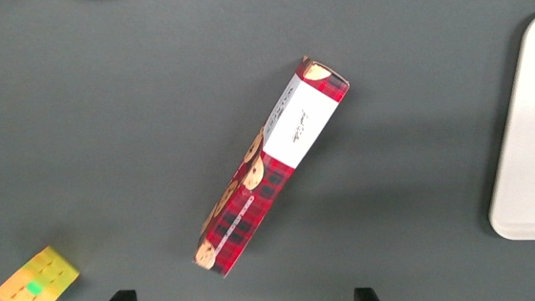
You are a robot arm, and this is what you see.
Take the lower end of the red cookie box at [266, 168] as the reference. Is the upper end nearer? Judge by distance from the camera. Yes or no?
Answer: yes
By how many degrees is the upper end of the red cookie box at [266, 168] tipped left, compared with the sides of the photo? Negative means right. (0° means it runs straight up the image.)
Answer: -32
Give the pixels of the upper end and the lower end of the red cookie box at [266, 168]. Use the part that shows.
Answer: [329, 68] and [203, 267]
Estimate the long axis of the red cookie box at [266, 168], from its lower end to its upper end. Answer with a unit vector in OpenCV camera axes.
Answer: [0.52, -0.83, -0.19]
